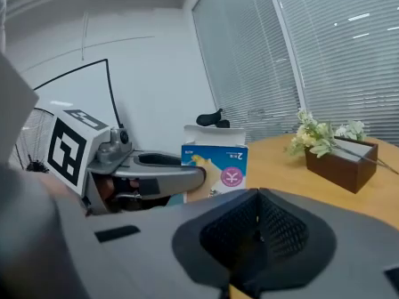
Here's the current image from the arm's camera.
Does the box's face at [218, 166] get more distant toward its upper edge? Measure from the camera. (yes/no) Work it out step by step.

Normal (right, down, forward): [-0.14, 0.23, -0.96]
Result: No.

